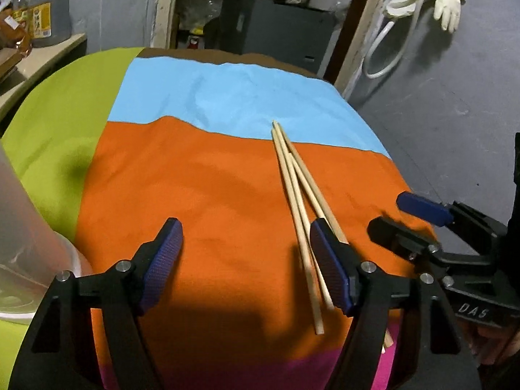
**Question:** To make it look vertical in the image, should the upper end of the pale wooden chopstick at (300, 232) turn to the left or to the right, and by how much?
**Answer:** turn it right by 13 degrees

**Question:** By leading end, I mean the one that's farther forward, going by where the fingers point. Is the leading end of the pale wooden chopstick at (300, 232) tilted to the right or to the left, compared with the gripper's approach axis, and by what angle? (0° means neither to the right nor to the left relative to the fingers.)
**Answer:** left by 5 degrees

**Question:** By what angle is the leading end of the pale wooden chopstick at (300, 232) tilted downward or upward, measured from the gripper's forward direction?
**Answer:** up by 33 degrees

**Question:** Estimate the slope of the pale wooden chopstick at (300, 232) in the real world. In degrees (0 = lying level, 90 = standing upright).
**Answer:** 0 degrees

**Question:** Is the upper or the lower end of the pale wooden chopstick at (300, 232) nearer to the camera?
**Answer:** lower

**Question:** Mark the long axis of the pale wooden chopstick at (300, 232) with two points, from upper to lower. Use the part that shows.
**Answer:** (273, 129) and (319, 334)

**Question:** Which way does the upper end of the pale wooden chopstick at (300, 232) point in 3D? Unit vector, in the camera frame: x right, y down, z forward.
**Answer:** (-0.13, -0.83, 0.55)

